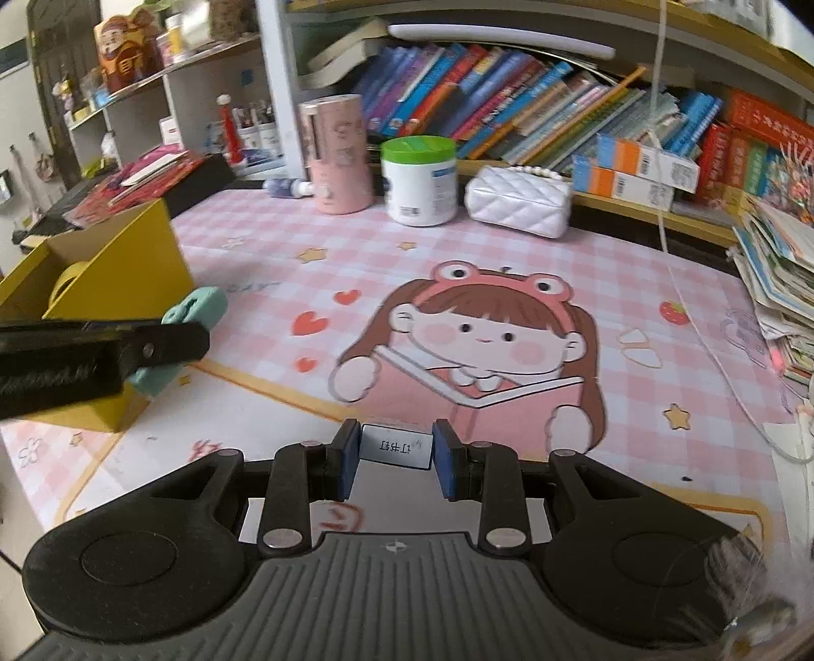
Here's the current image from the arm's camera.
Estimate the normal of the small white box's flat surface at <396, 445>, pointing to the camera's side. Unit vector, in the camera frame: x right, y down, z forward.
(-0.10, -0.26, -0.96)
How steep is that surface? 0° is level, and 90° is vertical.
33 degrees
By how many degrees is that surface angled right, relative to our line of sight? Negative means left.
-7
